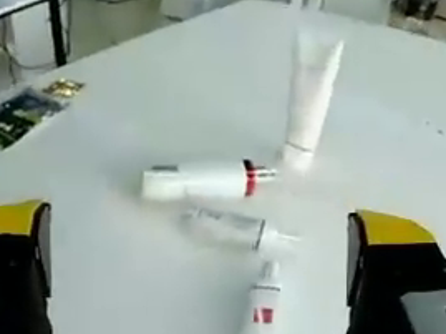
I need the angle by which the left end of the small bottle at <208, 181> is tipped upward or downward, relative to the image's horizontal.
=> 4° down
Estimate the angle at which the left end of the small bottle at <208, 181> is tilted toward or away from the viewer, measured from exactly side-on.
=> 8° toward
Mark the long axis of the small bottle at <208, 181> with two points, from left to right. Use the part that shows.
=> <141, 184> and <274, 174>
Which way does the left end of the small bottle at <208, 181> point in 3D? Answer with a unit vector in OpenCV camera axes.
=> x=-0.98, y=0.07, z=-0.18
